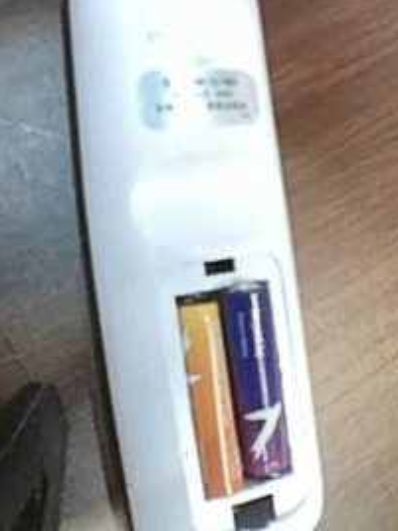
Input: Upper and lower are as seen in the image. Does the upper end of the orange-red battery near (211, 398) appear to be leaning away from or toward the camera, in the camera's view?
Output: toward
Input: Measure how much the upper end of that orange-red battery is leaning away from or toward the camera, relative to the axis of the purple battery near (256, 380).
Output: away by 2 degrees
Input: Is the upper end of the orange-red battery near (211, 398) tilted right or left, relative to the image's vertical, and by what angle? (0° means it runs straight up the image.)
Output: left by 8 degrees
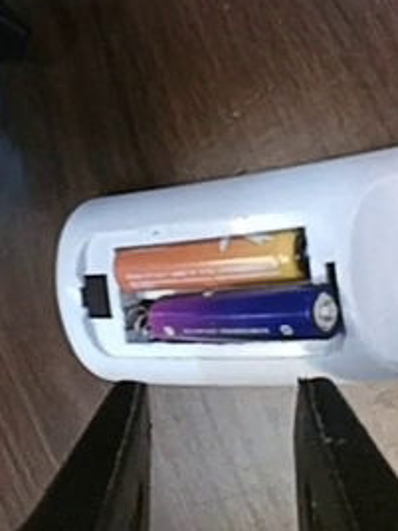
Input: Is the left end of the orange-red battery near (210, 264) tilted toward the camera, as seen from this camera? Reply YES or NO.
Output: NO
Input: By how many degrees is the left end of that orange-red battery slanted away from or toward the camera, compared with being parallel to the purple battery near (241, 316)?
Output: toward by 2 degrees
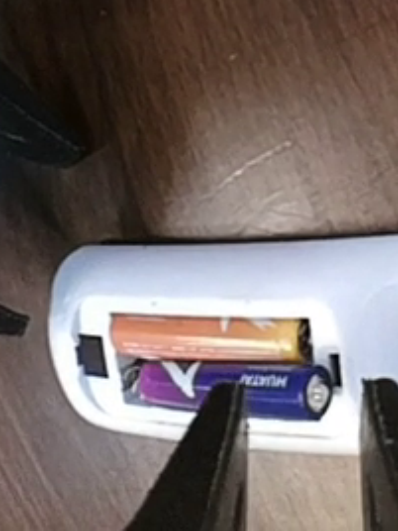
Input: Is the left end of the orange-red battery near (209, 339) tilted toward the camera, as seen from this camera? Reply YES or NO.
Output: NO
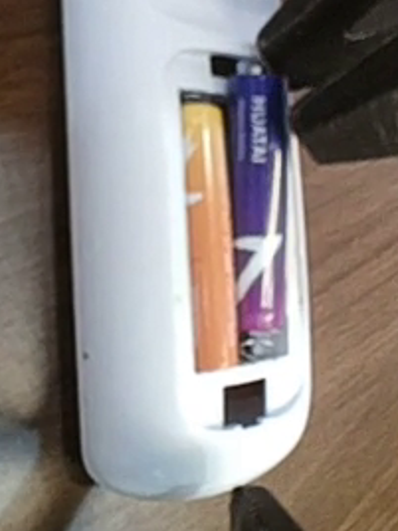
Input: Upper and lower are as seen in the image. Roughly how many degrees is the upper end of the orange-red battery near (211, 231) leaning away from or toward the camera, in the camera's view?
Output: away by 3 degrees
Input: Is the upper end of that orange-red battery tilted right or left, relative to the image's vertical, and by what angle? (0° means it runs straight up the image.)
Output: left by 3 degrees
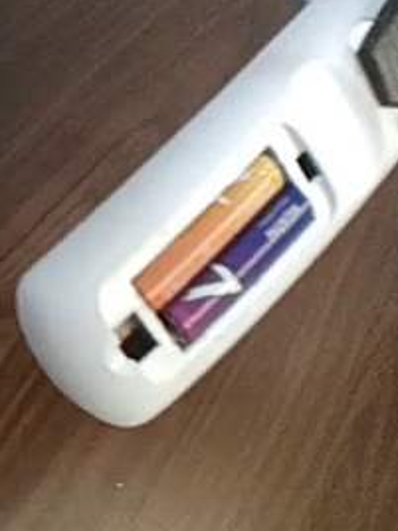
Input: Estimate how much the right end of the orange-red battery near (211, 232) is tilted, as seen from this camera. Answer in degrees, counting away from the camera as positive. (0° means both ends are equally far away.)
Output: 19
